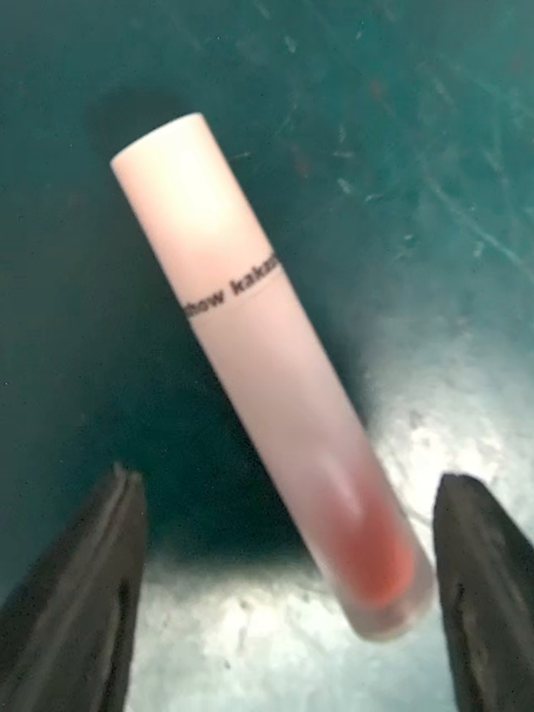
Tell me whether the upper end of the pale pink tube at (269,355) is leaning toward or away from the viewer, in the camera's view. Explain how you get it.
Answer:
Ends: upper (155,130); lower (407,628)
Axis, lower to upper (right, down, forward): (-0.49, -0.86, -0.17)
Result: toward
